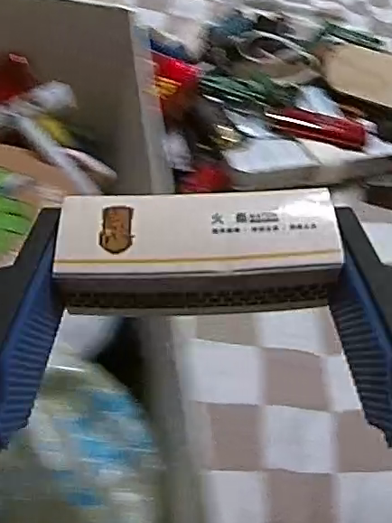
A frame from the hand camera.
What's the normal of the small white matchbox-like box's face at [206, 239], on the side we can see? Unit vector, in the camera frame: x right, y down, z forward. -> x=0.02, y=-0.45, z=-0.89
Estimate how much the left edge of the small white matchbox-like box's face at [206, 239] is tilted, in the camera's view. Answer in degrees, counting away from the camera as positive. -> -2
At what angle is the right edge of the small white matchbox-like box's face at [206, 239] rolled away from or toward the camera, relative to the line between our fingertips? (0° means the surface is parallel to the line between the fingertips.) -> 0 degrees.
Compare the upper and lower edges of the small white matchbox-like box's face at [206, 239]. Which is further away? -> Upper.
